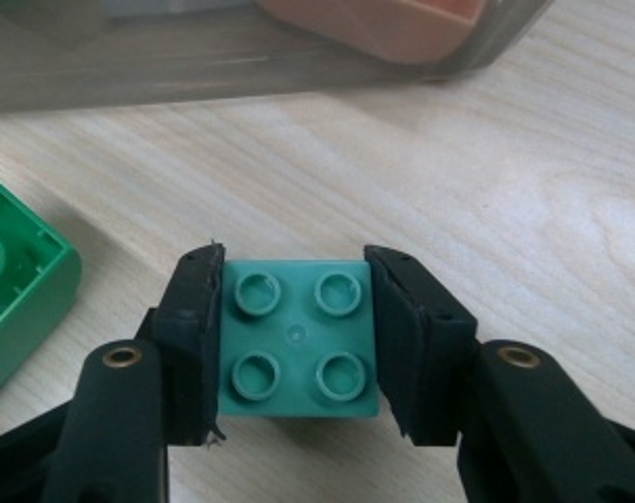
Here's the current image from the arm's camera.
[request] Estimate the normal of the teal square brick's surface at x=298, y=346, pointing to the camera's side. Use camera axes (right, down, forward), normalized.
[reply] [0.12, -0.27, -0.96]
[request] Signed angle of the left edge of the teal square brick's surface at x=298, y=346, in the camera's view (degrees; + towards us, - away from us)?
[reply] 4
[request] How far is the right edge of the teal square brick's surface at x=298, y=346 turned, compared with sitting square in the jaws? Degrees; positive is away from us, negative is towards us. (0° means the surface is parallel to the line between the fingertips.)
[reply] -1
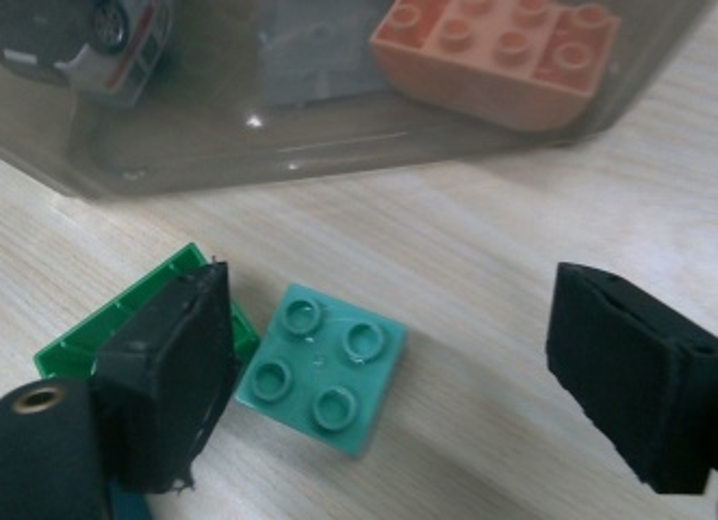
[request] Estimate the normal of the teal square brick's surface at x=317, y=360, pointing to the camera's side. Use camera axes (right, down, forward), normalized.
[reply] [-0.08, -0.40, -0.91]
